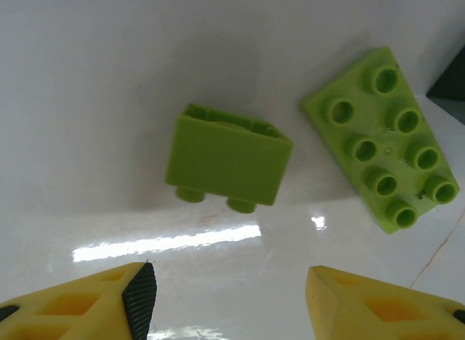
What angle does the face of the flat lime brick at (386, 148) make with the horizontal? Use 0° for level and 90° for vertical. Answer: 3 degrees.
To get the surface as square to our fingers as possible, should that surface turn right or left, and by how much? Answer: Turn it 1 degree left.
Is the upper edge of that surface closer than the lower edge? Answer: Yes.
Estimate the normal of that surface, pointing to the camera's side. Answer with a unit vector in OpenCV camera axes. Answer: [0.01, 0.35, -0.94]
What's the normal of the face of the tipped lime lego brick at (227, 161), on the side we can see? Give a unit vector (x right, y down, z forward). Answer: [0.05, 0.33, -0.94]
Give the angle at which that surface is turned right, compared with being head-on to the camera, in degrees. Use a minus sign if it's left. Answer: 2
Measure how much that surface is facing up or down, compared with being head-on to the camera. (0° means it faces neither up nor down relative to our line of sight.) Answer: 18 degrees down.
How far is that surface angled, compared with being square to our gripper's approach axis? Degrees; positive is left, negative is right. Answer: -3
